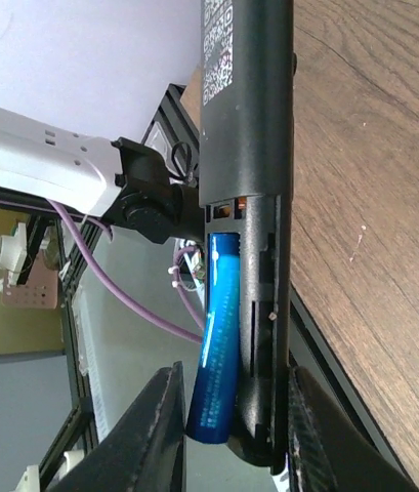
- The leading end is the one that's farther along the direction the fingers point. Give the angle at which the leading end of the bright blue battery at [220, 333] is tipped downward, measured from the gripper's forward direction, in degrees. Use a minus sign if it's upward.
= -52
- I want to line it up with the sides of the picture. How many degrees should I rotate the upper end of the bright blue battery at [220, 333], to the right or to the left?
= Turn it to the left by 4 deg
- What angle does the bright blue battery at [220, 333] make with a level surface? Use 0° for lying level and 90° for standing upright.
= 2 deg
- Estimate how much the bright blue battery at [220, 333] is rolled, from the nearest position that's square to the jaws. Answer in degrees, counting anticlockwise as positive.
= -4
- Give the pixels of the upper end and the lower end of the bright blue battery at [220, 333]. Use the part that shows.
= [227, 233] and [213, 443]
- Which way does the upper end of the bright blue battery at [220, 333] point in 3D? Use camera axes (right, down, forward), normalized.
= x=0.07, y=-0.97, z=0.22
